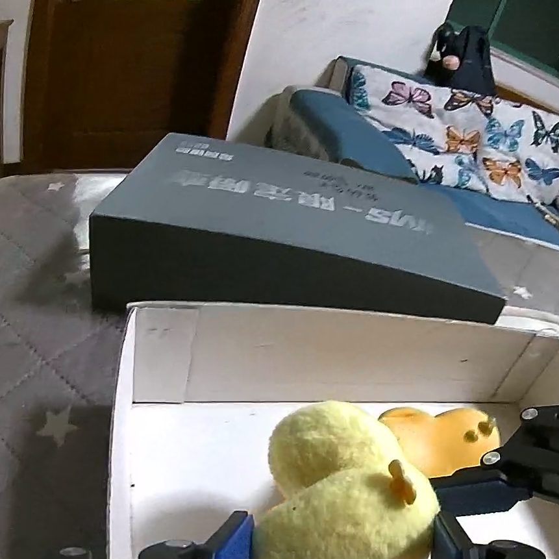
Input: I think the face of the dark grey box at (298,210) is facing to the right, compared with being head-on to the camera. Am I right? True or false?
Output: True.
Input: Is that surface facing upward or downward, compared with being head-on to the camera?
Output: Up.
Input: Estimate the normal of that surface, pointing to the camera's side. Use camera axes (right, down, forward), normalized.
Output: (0.19, -0.83, -0.52)
